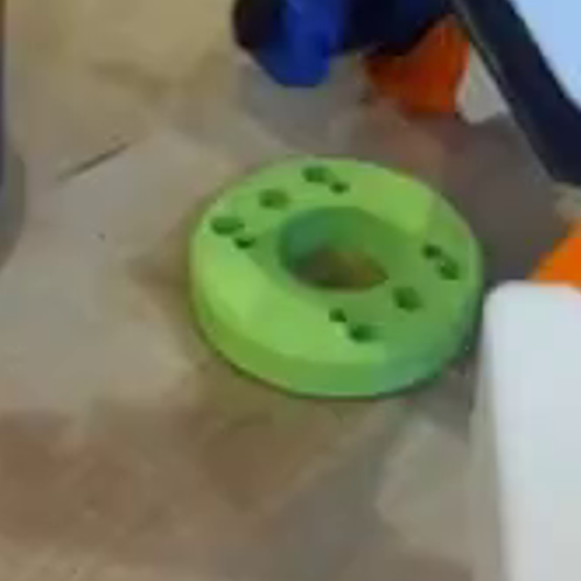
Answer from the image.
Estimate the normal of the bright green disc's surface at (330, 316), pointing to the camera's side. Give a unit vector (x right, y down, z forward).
x=0.06, y=-0.70, z=-0.71
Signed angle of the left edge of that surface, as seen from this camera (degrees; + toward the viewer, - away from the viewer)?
6
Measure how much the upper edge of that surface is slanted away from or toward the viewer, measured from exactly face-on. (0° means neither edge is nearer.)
43° away
